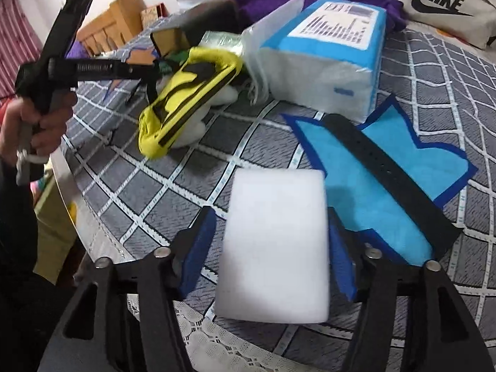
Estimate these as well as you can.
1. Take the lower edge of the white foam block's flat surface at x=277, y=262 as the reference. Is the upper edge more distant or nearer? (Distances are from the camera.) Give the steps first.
Normal (right, down, forward): [-0.16, -0.54, -0.82]
Result: more distant
